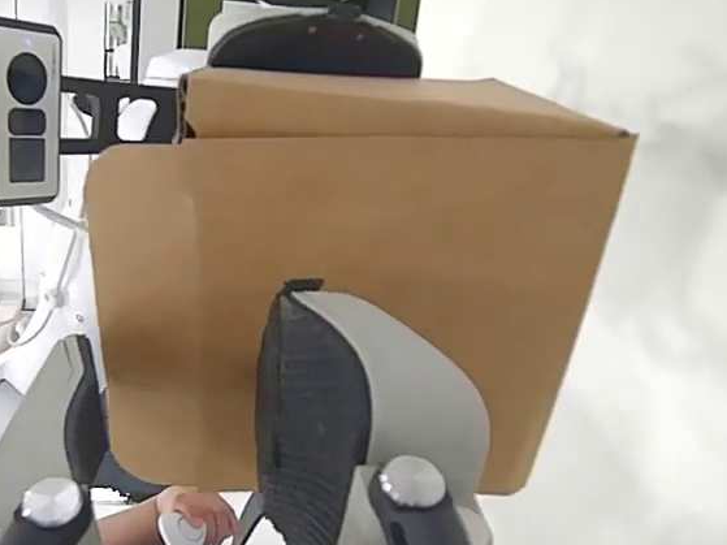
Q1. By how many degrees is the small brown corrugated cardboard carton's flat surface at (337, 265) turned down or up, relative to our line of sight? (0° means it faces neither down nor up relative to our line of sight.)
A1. down by 18°

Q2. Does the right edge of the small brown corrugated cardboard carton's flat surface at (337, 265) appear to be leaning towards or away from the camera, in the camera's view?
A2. away

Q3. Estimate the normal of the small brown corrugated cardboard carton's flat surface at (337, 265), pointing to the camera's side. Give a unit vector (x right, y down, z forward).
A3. (0.20, 0.31, -0.93)

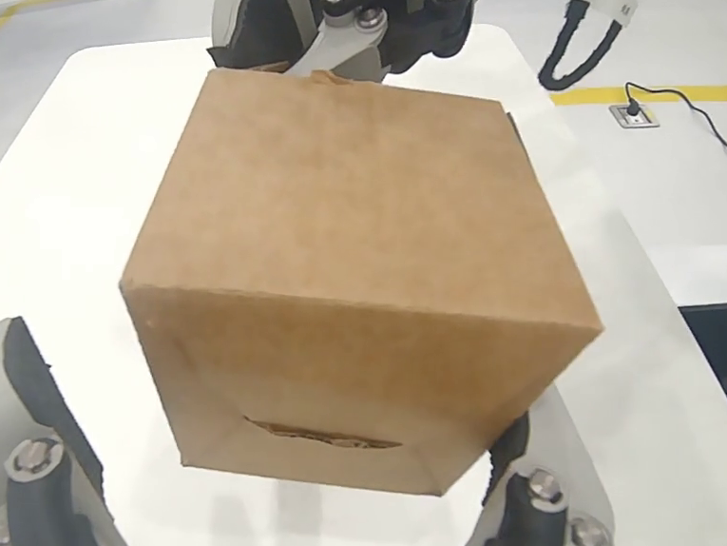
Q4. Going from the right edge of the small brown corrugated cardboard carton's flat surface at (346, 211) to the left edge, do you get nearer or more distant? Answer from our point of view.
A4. nearer

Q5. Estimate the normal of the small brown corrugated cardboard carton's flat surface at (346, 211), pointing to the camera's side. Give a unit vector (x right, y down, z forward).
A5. (0.16, -0.69, -0.70)

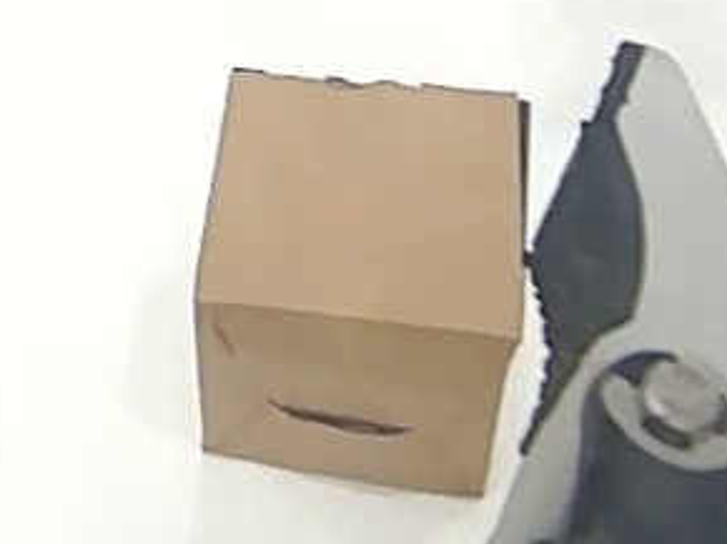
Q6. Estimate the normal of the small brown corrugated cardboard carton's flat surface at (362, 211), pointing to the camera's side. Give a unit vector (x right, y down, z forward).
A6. (0.02, -0.52, -0.86)

